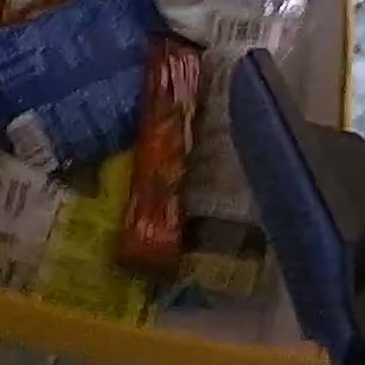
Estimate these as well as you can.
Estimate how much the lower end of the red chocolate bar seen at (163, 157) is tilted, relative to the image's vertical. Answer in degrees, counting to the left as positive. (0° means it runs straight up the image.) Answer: 8
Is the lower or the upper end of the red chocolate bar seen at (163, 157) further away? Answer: upper
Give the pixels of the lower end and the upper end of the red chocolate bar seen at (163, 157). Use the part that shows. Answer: (144, 277) and (178, 36)
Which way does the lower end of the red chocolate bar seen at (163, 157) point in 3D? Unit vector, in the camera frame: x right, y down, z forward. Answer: x=-0.10, y=0.94, z=-0.34
